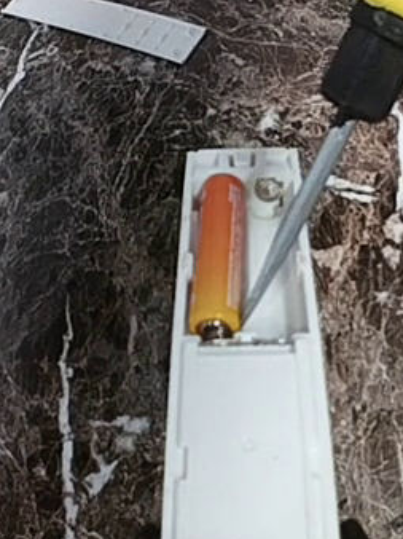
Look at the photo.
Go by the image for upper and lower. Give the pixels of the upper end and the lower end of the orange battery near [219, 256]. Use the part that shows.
[221, 174] and [217, 339]
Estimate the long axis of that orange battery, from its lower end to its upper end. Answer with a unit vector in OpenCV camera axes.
(0.04, -0.77, 0.63)
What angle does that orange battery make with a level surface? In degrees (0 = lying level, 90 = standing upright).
21°
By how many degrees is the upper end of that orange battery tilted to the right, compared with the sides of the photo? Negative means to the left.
2
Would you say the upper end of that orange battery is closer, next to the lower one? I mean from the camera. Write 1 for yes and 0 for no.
0
